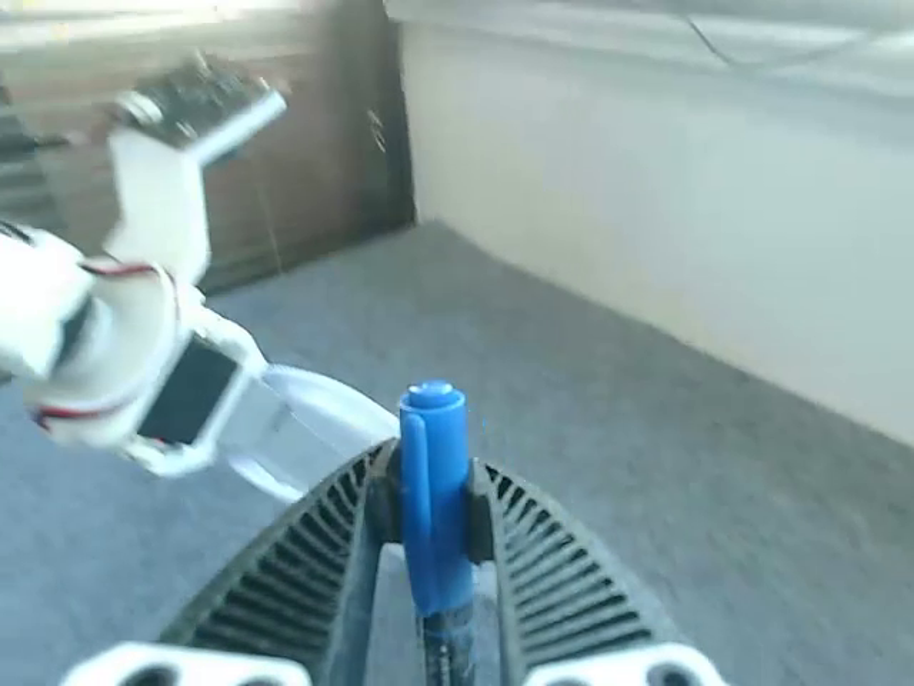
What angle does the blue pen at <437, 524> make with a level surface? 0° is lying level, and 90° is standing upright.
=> 69°.
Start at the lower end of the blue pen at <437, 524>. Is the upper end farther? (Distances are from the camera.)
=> No.
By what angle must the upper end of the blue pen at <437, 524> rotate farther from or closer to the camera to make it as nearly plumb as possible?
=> Turn it closer to the camera by 21°.
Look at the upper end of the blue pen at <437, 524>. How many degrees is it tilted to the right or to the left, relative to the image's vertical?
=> Left by 5°.
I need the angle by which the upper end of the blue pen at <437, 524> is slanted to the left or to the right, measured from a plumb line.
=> Left by 1°.
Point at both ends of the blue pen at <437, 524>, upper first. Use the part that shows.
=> <424, 382> and <451, 685>
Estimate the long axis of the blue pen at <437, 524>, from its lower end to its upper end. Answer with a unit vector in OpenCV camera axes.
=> [-0.07, -0.97, -0.23]
